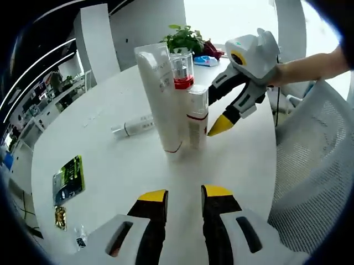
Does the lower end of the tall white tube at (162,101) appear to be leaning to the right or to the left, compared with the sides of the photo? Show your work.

Ends: lower (174,158); upper (152,43)
Result: To the right

